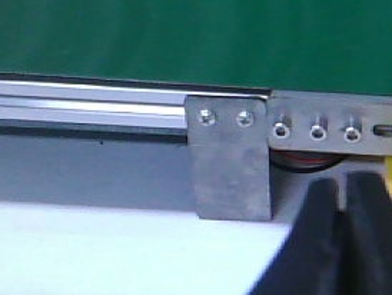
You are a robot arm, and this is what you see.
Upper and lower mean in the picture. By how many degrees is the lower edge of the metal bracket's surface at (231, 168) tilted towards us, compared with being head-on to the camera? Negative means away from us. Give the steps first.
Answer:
Normal (right, down, forward): [-0.23, 0.66, -0.72]
Result: -44
